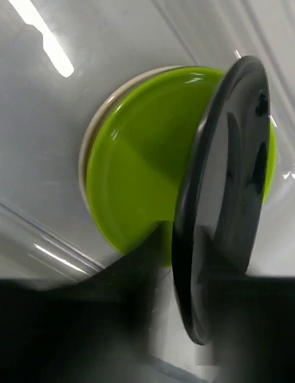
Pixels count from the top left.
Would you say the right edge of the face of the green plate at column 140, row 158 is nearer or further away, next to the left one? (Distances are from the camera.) further away
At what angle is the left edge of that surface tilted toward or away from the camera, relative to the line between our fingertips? 33° toward
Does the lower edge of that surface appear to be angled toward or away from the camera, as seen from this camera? away
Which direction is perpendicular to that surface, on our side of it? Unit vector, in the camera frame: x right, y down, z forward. (0.43, 0.38, -0.82)
